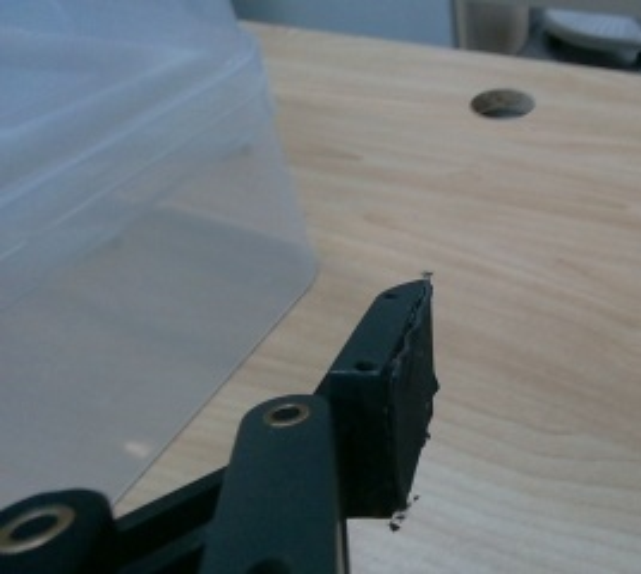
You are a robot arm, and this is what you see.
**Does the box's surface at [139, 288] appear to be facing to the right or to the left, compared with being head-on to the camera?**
To the right

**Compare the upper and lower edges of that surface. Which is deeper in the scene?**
The lower edge

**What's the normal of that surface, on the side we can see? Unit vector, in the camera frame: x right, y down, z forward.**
x=0.79, y=0.29, z=-0.53

